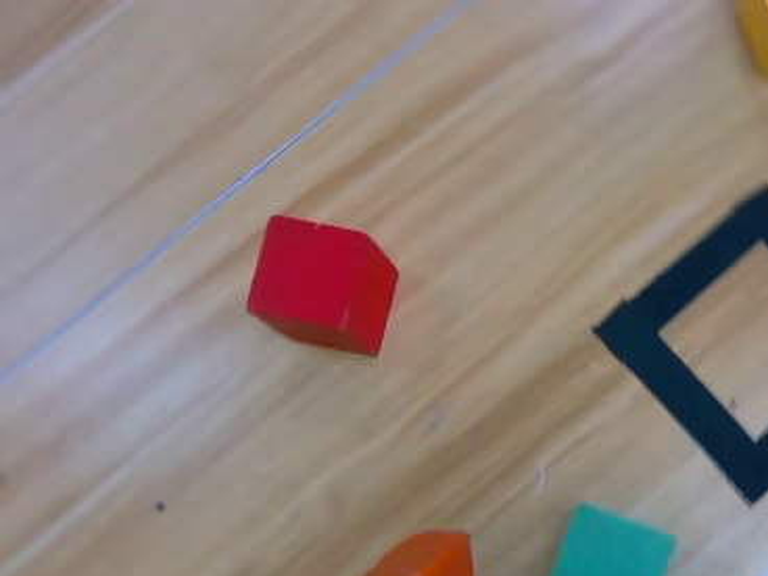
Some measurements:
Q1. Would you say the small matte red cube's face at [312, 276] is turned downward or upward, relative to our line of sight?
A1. upward

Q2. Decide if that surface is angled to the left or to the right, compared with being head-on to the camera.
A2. to the left

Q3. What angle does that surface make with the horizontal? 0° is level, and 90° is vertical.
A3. 1°

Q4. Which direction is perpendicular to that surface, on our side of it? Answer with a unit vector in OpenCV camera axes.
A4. x=-0.31, y=-0.32, z=-0.89

